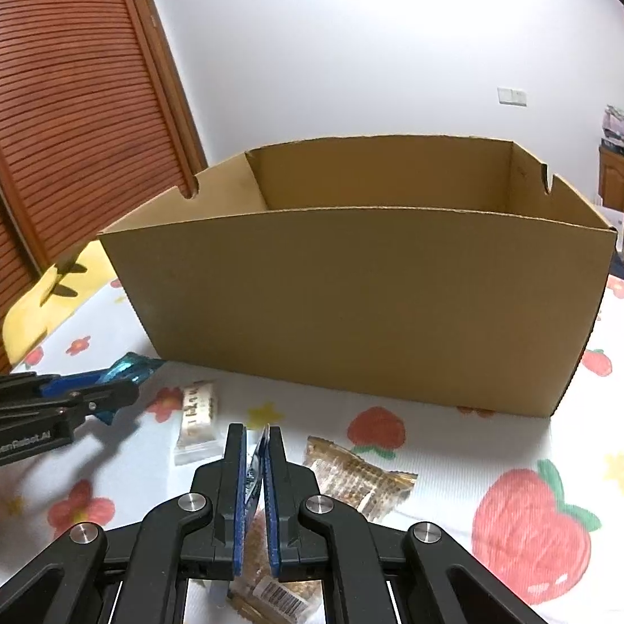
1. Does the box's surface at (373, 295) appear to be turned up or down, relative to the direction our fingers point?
Down.
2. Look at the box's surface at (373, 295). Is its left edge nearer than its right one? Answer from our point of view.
Nope.
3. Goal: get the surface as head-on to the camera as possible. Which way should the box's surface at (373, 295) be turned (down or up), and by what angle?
Turn it up by 36 degrees.
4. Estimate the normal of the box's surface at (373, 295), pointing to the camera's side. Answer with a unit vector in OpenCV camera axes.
x=-0.31, y=0.62, z=-0.72
